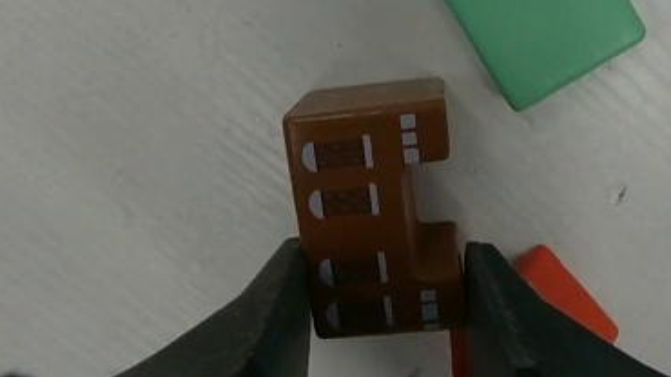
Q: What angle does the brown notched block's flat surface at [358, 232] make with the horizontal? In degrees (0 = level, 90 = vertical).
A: 1 deg.
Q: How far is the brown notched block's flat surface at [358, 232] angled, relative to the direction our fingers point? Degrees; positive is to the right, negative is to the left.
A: -4
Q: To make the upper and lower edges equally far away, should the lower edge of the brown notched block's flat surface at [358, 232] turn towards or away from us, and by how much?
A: Turn it towards us by 22 deg.
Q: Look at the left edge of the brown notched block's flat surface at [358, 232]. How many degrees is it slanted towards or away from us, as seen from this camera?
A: Away from us by 7 deg.
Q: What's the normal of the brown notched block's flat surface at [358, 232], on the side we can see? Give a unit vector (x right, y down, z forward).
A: (-0.14, 0.31, -0.94)
